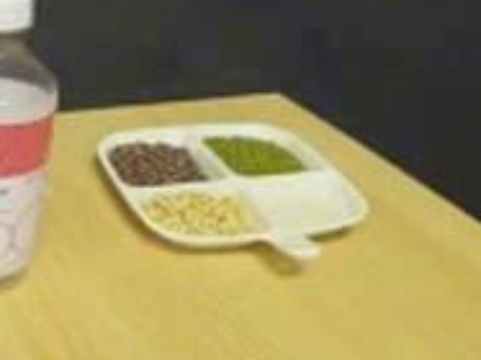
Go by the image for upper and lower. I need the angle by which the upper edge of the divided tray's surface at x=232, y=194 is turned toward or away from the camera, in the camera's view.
Away from the camera by 59 deg
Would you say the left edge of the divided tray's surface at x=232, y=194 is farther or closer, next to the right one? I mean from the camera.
Closer
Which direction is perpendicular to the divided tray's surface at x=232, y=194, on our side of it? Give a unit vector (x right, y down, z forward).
x=0.20, y=-0.85, z=-0.49
